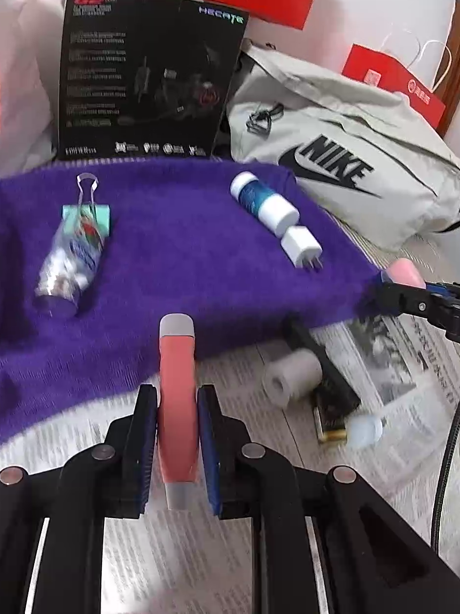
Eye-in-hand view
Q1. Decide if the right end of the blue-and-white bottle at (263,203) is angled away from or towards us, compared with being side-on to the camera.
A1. towards

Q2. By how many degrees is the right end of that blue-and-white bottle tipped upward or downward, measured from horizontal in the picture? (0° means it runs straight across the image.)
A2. down by 38 degrees

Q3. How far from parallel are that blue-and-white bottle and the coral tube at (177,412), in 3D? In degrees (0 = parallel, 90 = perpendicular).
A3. 33 degrees

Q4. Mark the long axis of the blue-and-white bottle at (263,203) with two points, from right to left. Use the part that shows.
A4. (293,227) and (233,180)

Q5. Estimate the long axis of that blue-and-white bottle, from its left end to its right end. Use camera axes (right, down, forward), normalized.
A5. [0.61, 0.71, -0.36]

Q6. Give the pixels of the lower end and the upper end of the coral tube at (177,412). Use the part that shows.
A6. (177,509) and (177,313)

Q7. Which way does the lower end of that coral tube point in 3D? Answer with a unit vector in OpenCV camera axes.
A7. [0.09, 0.85, -0.51]

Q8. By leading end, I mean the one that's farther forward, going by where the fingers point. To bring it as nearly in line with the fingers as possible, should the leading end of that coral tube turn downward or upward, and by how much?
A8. turn it down by 45 degrees

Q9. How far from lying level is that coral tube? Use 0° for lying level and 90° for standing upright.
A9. 7 degrees

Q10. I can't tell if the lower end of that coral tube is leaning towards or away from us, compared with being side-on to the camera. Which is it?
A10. towards

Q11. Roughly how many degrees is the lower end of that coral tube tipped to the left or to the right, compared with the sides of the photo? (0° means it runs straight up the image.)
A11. 0 degrees

